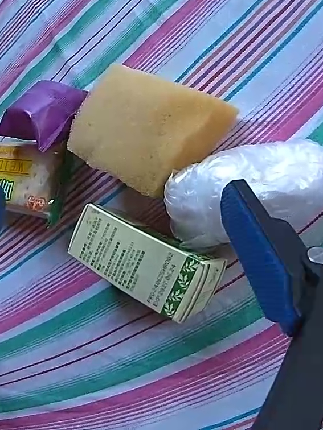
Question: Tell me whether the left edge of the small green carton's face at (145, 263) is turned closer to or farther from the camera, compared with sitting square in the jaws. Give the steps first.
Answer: Normal (right, down, forward): x=-0.48, y=-0.07, z=-0.88
Line between the fingertips: x=0.99, y=-0.02, z=0.14
Result: Farther.

